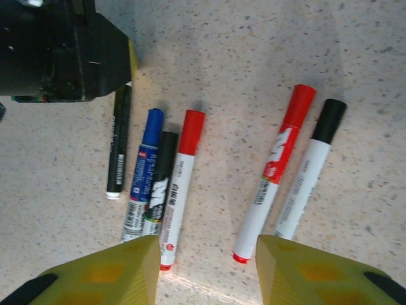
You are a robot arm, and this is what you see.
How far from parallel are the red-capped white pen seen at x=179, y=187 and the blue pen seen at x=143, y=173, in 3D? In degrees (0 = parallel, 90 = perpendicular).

2 deg

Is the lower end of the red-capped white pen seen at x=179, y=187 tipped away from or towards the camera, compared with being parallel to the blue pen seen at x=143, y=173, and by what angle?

away by 2 deg

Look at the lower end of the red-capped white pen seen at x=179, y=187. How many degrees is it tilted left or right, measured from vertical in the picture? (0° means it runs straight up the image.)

left by 12 deg

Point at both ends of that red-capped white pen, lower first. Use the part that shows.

x=162, y=270 and x=195, y=110

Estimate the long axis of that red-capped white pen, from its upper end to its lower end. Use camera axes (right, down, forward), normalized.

x=-0.20, y=0.98, z=0.04

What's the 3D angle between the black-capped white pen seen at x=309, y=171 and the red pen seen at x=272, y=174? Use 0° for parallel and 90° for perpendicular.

1 deg

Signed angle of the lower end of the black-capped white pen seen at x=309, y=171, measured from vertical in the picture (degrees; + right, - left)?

-22

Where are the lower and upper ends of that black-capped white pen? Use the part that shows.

x=282, y=238 and x=337, y=100

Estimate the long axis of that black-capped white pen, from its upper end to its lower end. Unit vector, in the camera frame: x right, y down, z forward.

x=-0.34, y=0.94, z=0.08

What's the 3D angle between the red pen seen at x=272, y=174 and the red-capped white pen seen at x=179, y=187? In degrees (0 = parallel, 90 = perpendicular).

8 deg

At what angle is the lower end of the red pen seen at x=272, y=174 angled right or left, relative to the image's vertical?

left by 21 deg

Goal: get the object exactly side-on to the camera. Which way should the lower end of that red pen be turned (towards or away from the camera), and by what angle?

turn it towards the camera by 5 deg

